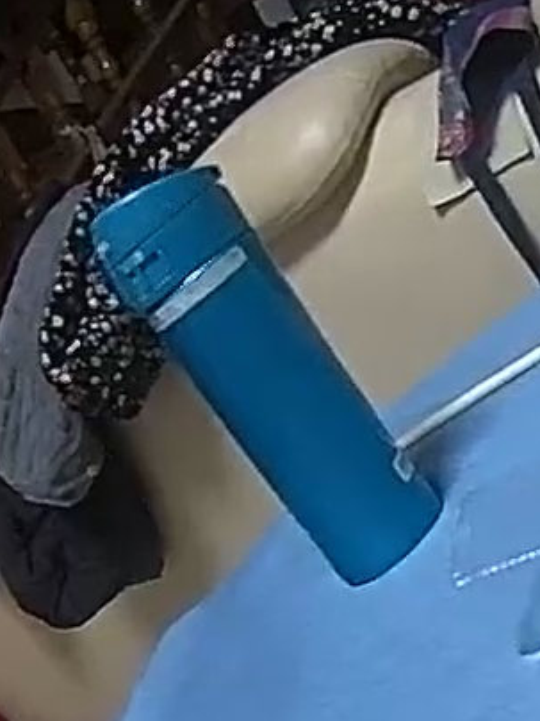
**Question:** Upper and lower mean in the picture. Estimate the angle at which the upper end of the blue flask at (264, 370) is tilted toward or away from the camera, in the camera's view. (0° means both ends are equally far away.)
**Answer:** 10° toward

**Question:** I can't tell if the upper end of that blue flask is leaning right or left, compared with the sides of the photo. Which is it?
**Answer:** left

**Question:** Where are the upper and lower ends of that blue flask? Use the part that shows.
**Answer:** (139, 177) and (402, 558)

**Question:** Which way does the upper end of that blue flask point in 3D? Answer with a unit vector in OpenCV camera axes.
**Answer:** [-0.60, -0.79, -0.16]

